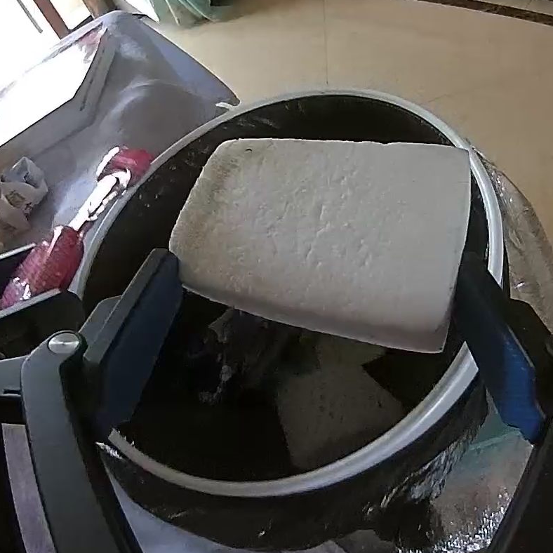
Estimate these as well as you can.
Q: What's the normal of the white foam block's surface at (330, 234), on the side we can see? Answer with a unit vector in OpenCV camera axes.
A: (-0.26, -0.34, -0.91)
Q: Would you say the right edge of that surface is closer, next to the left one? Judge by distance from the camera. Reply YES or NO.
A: YES
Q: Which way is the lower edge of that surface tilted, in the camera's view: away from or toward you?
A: toward
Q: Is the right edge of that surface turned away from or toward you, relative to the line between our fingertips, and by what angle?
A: toward by 11 degrees
